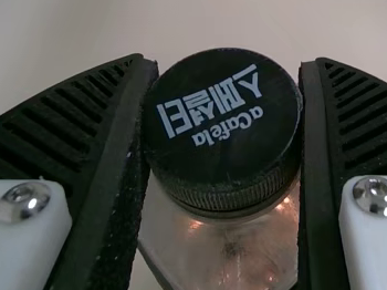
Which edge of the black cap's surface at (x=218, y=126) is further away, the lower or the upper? the upper edge
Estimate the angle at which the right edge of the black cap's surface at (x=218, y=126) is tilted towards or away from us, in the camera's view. 8° towards us
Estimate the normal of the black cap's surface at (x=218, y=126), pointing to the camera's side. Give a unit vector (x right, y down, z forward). (-0.17, -0.40, -0.90)
